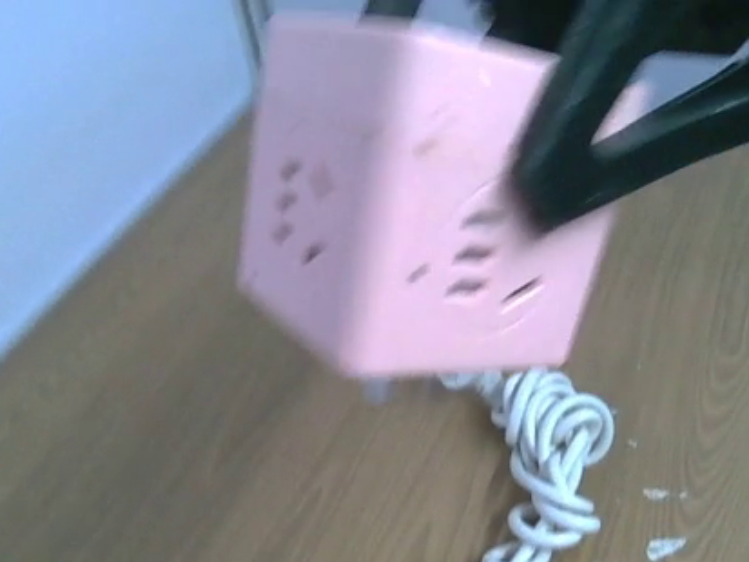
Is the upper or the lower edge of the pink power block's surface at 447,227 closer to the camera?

The upper edge.

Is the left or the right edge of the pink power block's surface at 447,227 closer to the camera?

The left edge.

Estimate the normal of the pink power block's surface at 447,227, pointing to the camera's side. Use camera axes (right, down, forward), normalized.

(0.43, 0.29, -0.86)

